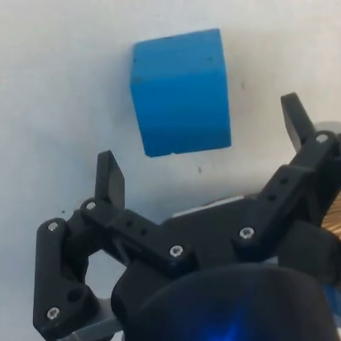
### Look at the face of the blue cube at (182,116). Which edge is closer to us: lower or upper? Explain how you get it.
Normal (right, down, forward): (-0.01, 0.61, -0.79)
Result: the upper edge

